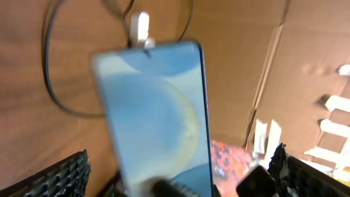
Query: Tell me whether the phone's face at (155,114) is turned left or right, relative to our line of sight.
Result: right
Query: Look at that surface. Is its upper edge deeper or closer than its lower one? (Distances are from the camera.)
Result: closer
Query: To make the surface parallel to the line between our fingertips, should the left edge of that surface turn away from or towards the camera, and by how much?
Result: turn it 20° away from the camera
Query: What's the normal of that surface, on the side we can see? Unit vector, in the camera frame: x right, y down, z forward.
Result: [0.34, 0.19, -0.92]
